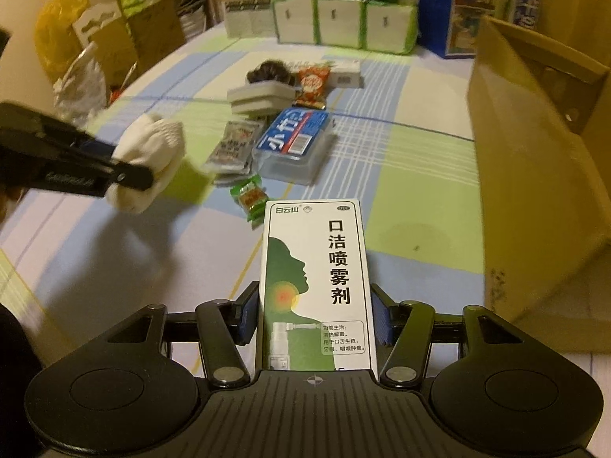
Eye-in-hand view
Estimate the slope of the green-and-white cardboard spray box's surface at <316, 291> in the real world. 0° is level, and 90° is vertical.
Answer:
2°
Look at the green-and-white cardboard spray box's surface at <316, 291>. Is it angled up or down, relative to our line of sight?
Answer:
up
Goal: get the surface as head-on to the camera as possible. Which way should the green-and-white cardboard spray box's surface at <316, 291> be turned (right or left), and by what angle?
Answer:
turn it 2° right
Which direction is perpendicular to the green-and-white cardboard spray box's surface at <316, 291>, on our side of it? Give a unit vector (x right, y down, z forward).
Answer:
x=-0.06, y=-0.54, z=-0.84
